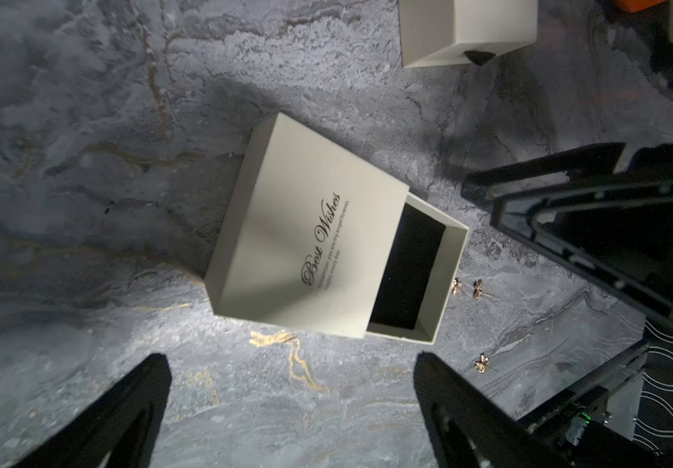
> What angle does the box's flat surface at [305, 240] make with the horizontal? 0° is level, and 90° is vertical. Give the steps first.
Normal (right, down, forward): [0.54, 0.16, -0.83]
Up: [0.55, 0.17, -0.82]
Result: 1°
